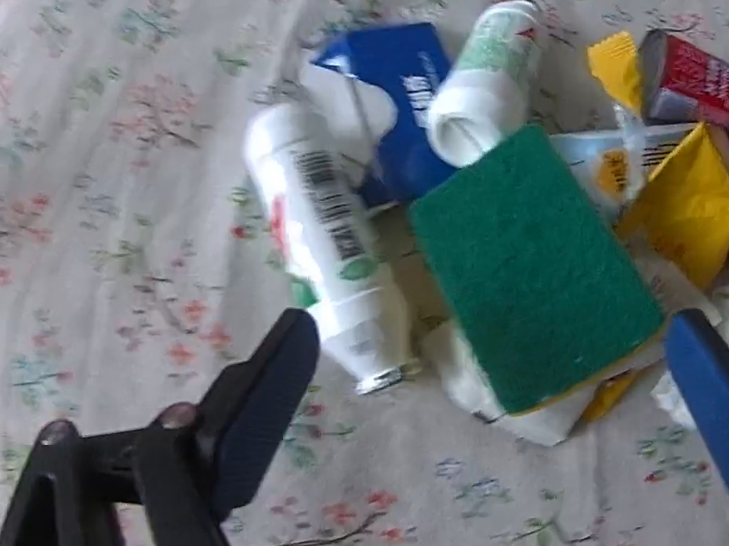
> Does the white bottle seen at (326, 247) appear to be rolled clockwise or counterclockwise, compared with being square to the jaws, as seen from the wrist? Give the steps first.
Ends: upper (269, 106); lower (395, 382)
Axis, lower to upper (right, down, forward): (-0.43, -0.89, 0.17)
Fingers: (0.23, -0.43, 0.87)
Result: Counterclockwise
